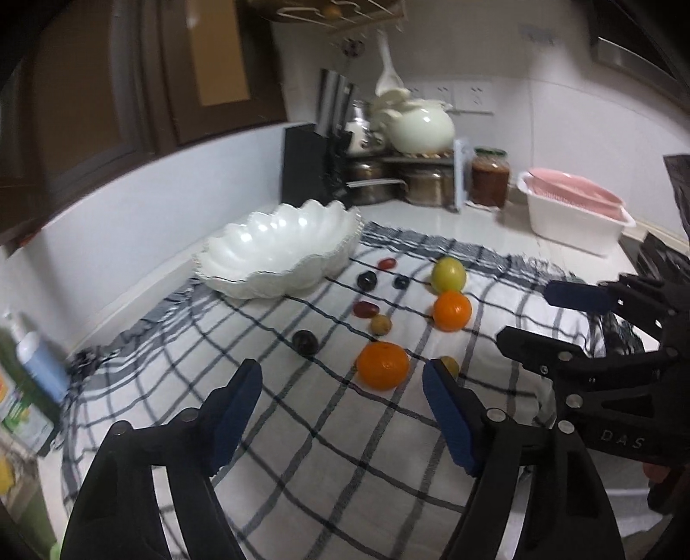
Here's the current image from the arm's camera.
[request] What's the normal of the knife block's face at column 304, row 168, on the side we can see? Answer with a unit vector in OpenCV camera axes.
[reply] x=-0.54, y=0.51, z=-0.66
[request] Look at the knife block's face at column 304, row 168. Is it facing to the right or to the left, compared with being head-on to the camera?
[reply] To the left.
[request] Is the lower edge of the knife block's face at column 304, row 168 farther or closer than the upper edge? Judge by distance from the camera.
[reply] Farther.
